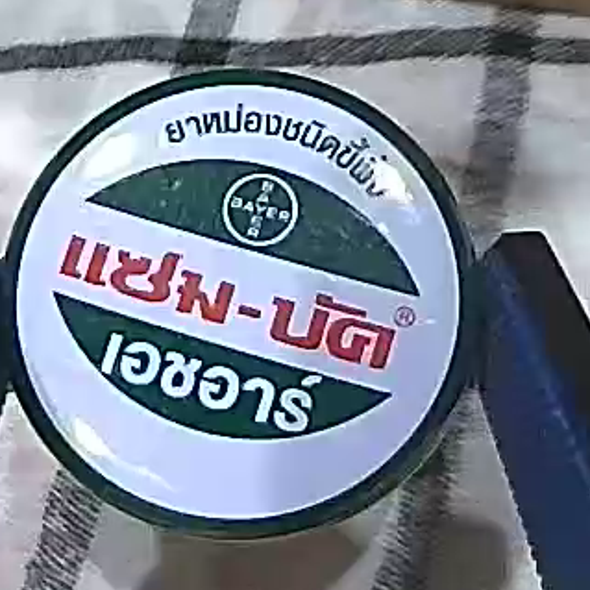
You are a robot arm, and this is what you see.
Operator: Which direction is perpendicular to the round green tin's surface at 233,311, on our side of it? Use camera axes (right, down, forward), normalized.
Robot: x=-0.01, y=-0.12, z=-0.99
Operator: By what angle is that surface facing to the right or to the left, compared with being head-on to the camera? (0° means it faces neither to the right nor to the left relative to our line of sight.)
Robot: 4 deg left.
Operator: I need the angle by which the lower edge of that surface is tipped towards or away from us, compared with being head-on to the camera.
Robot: 6 deg towards.
